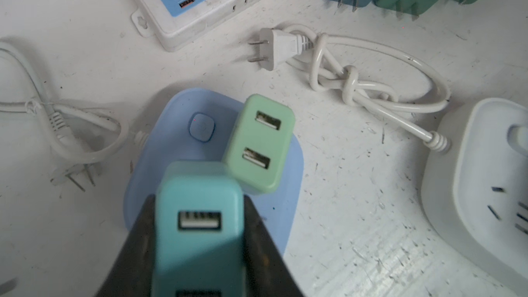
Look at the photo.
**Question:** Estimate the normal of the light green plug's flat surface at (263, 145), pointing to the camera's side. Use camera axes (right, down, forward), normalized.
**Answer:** [0.22, -0.14, -0.96]

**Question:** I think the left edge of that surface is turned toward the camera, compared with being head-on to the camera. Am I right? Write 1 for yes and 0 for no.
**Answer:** 1

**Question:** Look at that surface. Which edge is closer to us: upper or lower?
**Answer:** the lower edge

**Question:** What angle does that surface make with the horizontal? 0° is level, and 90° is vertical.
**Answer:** 1 deg

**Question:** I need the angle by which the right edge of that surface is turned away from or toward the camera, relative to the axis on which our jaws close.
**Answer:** toward the camera by 1 deg

